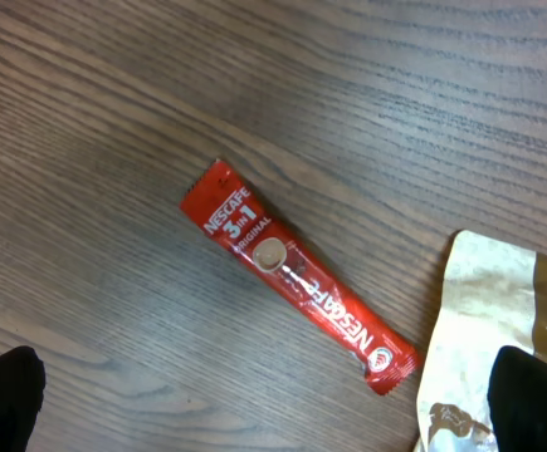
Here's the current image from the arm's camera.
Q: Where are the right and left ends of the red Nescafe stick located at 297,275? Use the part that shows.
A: 408,376 and 195,183
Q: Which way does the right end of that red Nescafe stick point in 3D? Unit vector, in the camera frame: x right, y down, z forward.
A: x=0.73, y=0.67, z=0.14
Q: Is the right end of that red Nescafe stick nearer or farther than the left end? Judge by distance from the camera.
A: Farther
